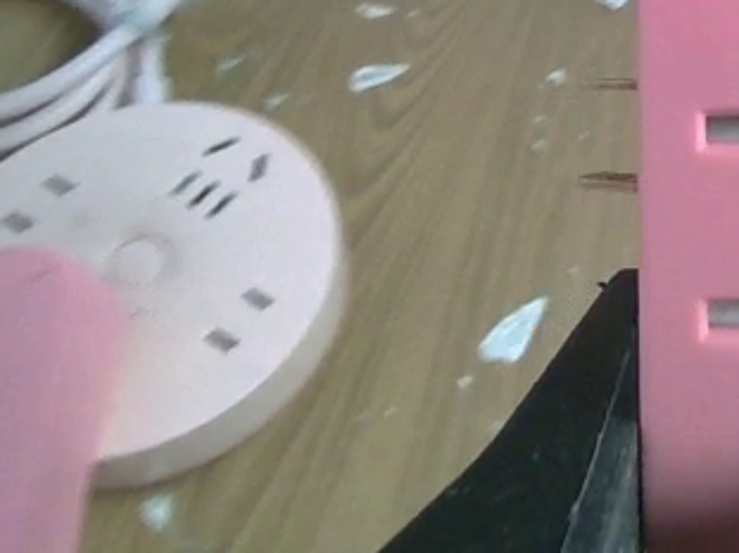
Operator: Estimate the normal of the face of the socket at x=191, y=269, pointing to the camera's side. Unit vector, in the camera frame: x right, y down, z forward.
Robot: (-0.06, -0.37, -0.93)
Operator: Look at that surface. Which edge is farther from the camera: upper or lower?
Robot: Upper.
